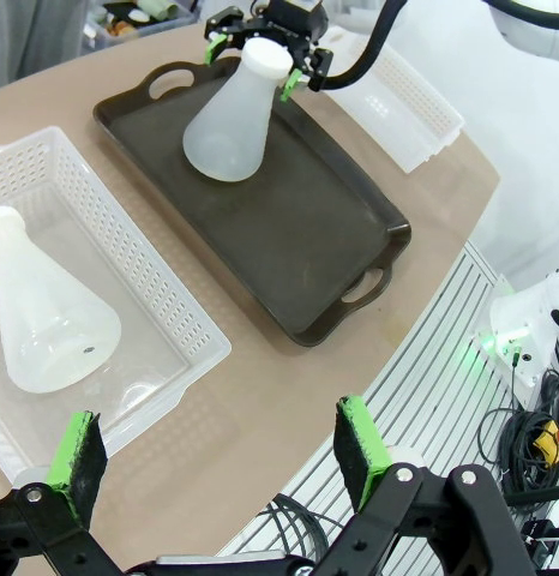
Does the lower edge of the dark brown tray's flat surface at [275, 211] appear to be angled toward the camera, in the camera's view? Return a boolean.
True
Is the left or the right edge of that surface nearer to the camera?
Left.
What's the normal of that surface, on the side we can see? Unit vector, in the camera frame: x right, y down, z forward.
(0.43, -0.38, -0.82)
